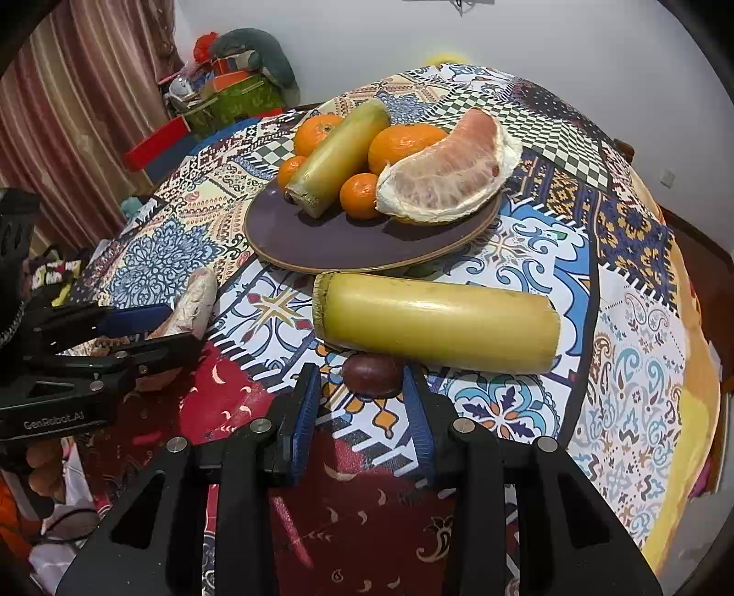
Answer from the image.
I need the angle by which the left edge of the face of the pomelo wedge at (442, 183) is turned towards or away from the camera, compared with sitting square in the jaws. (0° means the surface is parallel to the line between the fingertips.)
Towards by 2 degrees
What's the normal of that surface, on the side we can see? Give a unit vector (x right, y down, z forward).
(0.07, 0.11, -0.99)
